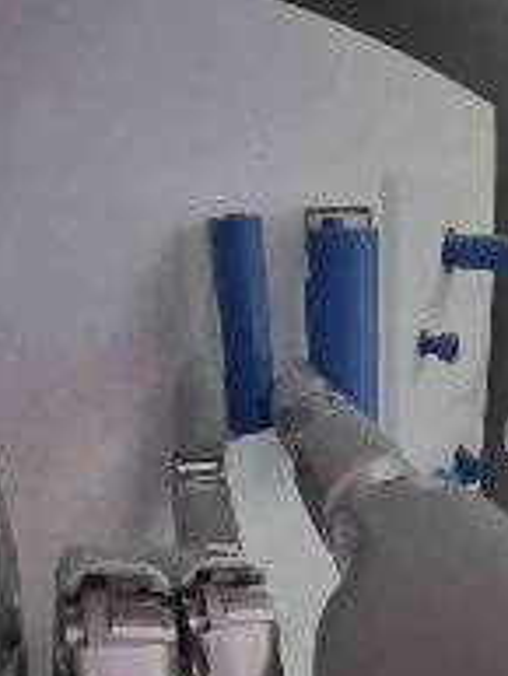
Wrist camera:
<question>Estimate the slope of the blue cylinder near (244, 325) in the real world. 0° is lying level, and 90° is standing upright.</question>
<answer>2 deg</answer>
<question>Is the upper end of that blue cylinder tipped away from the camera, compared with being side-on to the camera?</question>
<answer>nope</answer>
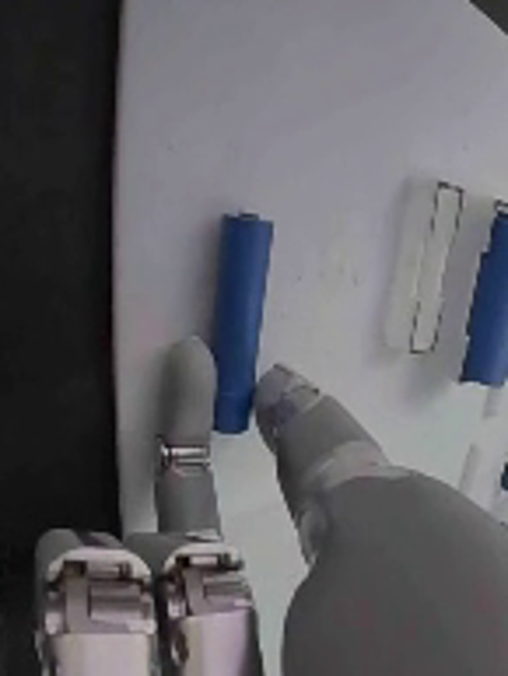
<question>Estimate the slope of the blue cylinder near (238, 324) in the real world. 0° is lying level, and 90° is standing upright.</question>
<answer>0 deg</answer>
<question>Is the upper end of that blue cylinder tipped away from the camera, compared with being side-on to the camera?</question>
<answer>nope</answer>
